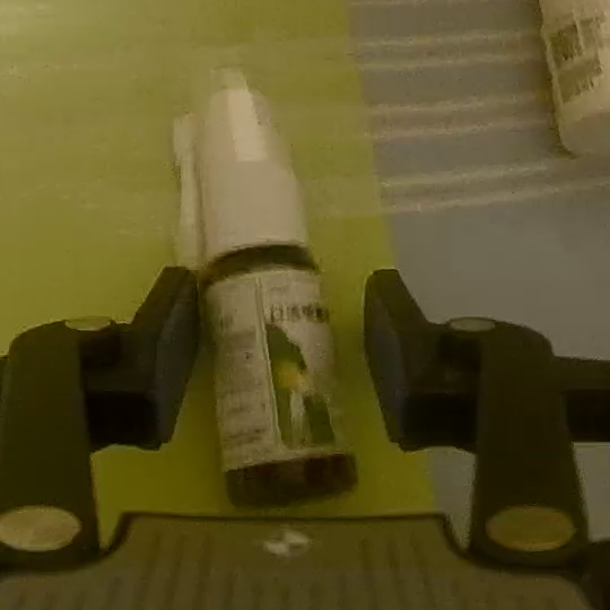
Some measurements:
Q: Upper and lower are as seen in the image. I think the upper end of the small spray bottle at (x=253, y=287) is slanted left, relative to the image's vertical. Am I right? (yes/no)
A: Yes
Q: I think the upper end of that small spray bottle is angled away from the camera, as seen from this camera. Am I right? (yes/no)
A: Yes
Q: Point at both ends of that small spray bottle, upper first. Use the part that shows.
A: (x=214, y=72) and (x=295, y=500)
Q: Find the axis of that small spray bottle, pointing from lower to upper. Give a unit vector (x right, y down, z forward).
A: [-0.20, -0.89, 0.41]
